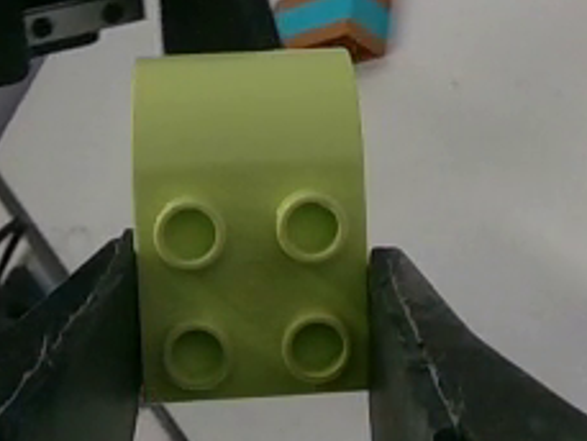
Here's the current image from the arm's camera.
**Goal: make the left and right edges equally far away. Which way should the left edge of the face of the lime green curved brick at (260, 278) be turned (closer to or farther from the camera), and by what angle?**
Turn it 1° farther from the camera

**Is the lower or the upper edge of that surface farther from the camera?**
Lower

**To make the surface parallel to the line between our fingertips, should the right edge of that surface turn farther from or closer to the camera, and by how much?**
Turn it 4° closer to the camera

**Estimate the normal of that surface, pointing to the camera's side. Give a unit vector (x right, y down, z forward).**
x=0.05, y=0.18, z=-0.98

